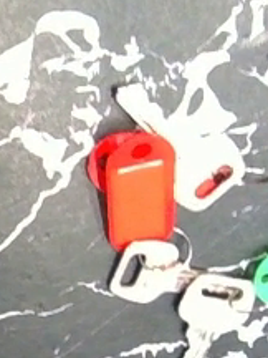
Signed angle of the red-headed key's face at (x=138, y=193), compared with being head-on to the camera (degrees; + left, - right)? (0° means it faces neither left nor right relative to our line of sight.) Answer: -20
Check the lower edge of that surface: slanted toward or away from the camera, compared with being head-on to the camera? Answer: Away.
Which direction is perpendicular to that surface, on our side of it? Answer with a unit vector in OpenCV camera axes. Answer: (0.30, 0.46, -0.84)
